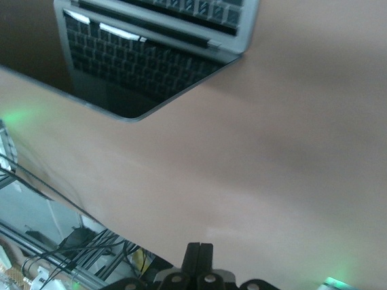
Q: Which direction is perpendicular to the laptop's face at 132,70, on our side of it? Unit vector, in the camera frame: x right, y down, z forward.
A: (0.10, -0.77, -0.64)
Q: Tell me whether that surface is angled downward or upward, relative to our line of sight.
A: up
